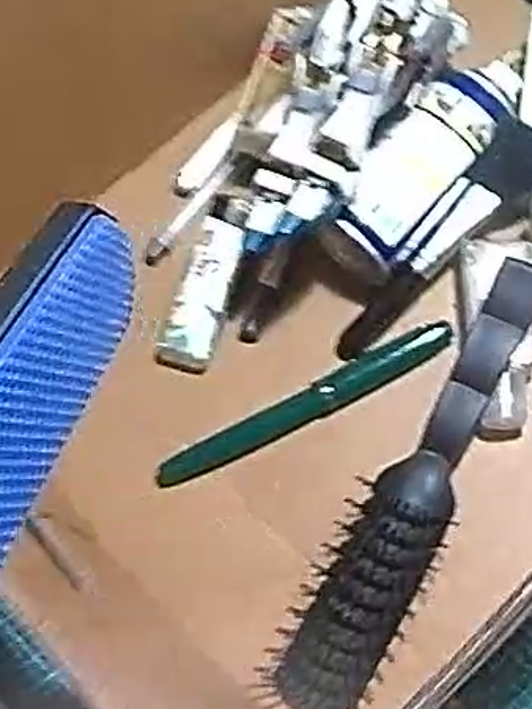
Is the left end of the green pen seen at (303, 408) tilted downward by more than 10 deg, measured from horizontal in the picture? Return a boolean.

true

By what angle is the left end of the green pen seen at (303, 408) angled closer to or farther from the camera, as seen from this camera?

farther from the camera by 1 deg

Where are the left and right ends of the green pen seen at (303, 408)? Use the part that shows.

(155, 481) and (450, 328)

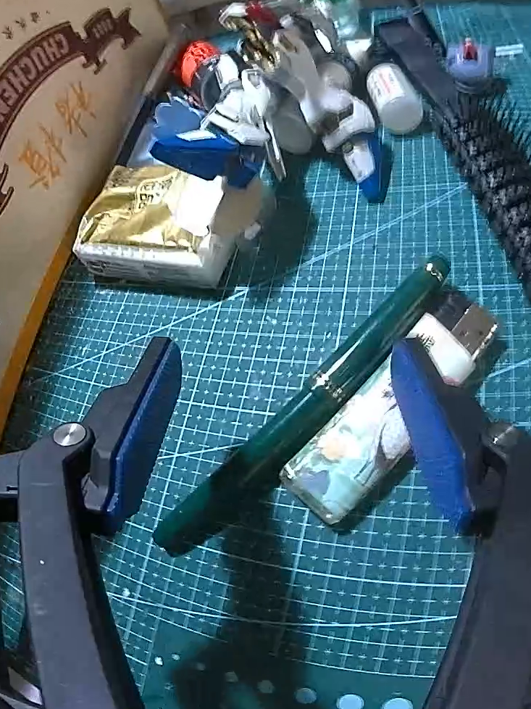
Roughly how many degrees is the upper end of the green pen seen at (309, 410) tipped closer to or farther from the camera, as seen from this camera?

closer to the camera by 2 deg

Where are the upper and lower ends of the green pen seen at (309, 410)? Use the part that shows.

(440, 254) and (163, 550)

